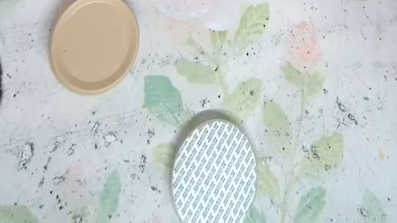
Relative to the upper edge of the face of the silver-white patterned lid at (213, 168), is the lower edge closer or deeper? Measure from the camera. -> deeper
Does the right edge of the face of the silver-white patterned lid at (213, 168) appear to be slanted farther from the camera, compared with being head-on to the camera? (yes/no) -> yes
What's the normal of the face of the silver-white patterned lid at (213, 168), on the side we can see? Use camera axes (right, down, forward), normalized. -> (0.29, 0.11, -0.95)
